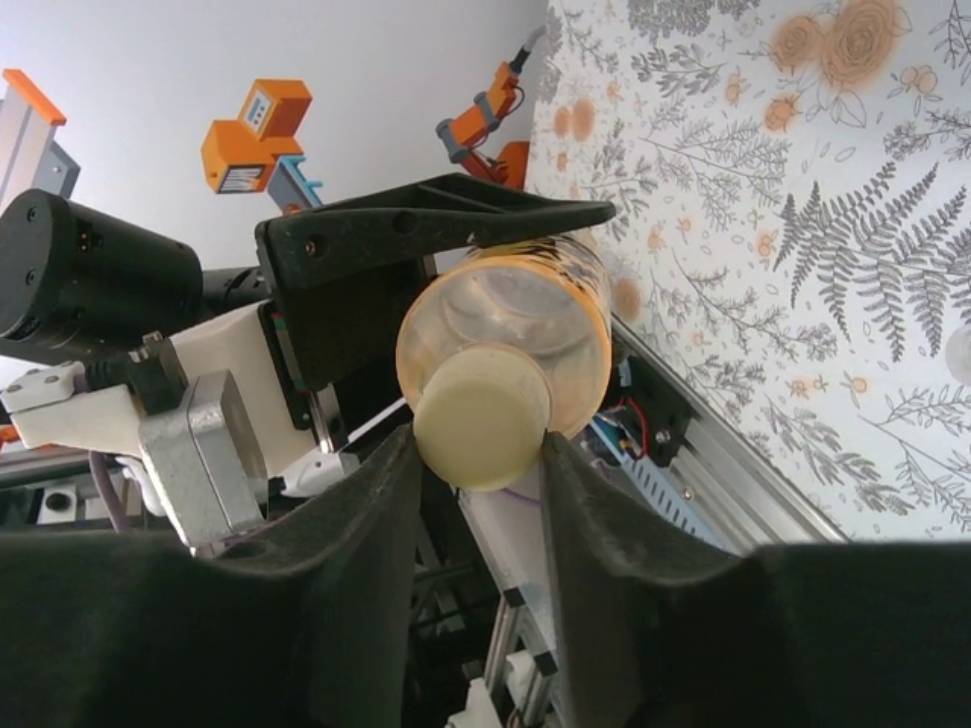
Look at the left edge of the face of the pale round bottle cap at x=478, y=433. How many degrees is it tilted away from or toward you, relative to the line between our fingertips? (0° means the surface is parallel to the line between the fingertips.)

0 degrees.

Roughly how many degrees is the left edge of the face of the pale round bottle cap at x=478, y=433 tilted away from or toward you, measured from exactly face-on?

1 degree away from me.

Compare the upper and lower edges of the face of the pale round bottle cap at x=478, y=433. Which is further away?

The lower edge.

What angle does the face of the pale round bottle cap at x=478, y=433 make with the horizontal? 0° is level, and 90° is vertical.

68 degrees.

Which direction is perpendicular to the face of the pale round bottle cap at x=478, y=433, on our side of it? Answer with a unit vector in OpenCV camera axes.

x=-0.01, y=0.21, z=-0.98

